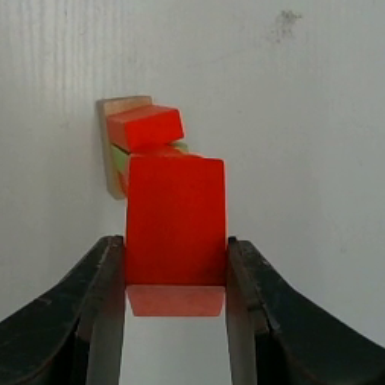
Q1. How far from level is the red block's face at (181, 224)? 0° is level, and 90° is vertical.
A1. 30°

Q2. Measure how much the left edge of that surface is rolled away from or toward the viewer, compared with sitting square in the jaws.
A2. toward the viewer by 4°

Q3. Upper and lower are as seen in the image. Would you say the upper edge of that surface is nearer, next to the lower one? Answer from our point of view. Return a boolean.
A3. false

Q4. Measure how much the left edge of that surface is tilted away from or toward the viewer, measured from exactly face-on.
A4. toward the viewer by 4°

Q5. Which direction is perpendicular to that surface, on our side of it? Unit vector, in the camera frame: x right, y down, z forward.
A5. (0.08, -0.28, -0.96)

